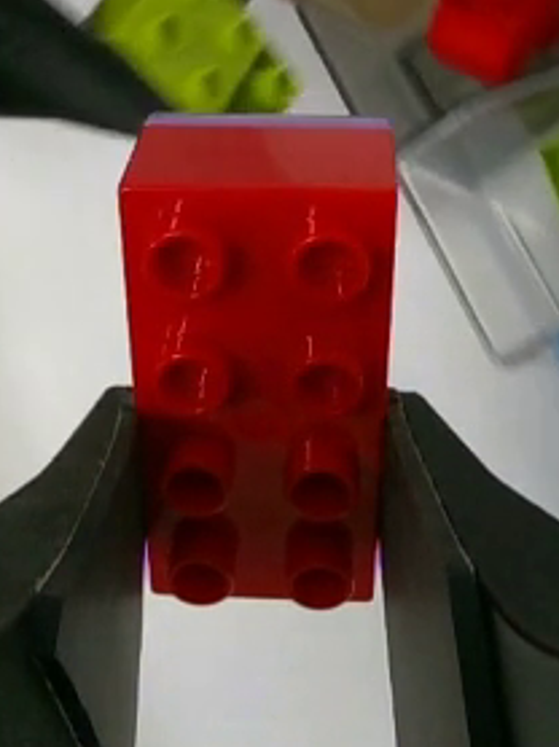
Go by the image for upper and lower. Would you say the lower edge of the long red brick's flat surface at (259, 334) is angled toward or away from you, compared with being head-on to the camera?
Away.
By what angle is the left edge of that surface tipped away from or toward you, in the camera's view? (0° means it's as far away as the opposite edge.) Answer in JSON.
{"direction": "away", "degrees": 4}
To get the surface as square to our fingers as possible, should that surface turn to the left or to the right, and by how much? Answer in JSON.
{"turn": "right", "degrees": 3}
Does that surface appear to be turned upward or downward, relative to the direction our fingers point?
Up.
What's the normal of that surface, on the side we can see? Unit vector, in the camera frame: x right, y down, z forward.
x=-0.04, y=0.51, z=-0.86
